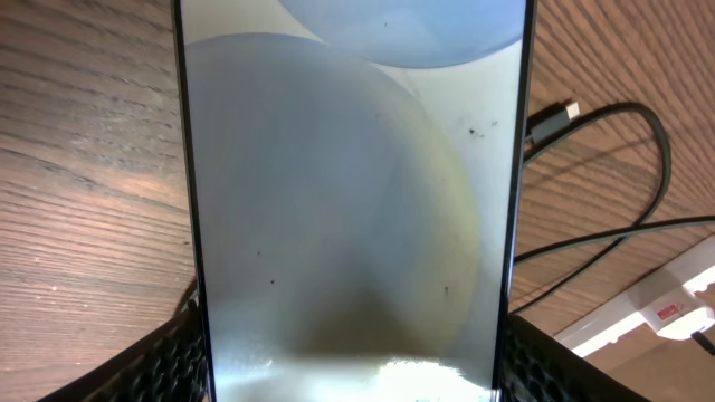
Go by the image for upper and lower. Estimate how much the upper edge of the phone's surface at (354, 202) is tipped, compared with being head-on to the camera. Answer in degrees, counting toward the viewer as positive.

12

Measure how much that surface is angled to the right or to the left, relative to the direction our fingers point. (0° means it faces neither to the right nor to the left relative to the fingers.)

0 degrees

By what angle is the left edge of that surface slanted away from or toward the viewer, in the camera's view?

1 degree away from the viewer

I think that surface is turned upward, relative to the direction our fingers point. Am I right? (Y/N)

Y

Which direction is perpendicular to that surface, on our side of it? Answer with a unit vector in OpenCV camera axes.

[-0.01, 0.21, -0.98]

